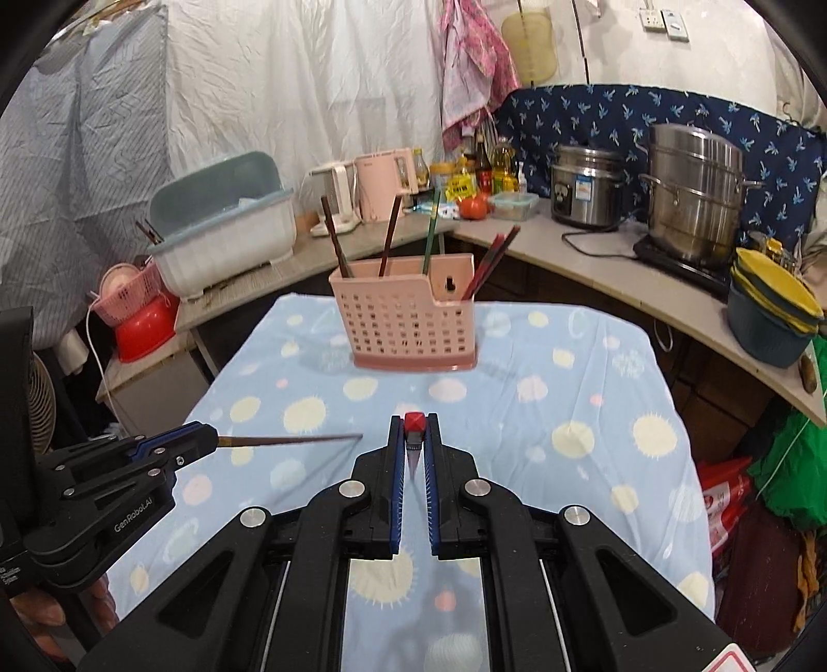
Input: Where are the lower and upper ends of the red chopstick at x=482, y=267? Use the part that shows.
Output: x=463, y=301 and x=501, y=233
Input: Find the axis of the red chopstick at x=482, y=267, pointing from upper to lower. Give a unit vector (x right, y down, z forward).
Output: [-0.19, 0.48, 0.86]
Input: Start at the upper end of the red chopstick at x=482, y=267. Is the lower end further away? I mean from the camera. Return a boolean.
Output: True
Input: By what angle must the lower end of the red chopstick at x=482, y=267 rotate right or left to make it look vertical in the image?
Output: Turn it right by 29 degrees.
